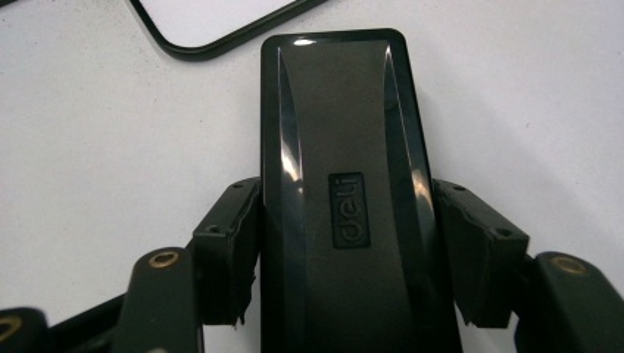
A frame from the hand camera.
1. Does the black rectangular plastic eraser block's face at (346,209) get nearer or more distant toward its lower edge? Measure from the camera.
Nearer
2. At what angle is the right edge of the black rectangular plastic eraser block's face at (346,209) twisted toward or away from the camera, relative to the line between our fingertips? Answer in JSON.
{"direction": "toward", "degrees": 2}
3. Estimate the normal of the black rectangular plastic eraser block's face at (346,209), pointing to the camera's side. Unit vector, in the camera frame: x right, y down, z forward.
[-0.02, -0.26, -0.97]
